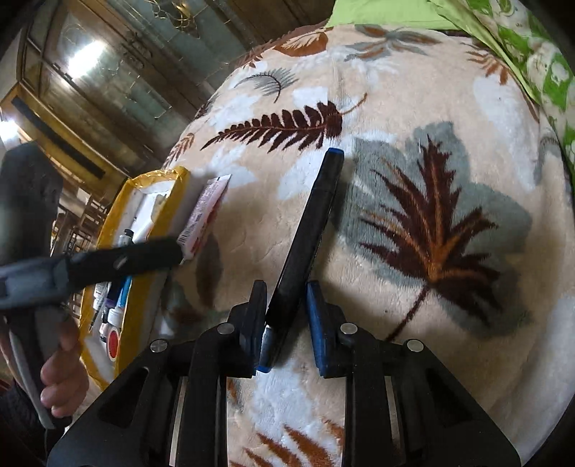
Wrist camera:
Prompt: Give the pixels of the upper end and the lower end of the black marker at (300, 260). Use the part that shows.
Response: (336, 148) and (260, 371)

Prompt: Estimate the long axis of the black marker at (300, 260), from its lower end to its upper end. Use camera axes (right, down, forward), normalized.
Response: [0.33, -0.91, 0.24]

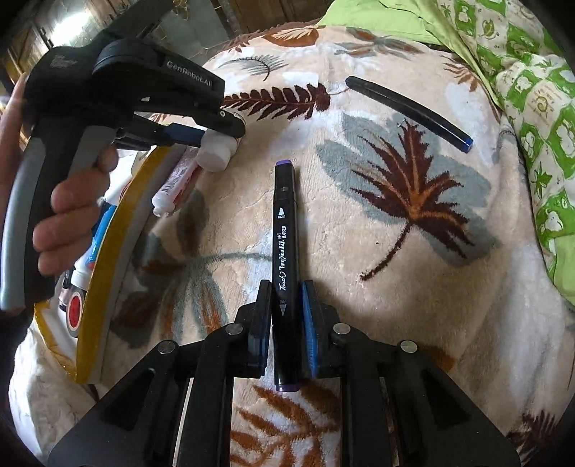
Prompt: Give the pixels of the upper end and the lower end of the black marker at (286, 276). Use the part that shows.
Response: (283, 159) and (288, 391)

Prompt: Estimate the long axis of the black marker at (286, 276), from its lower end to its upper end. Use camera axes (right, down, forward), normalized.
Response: [-0.02, -0.89, 0.45]

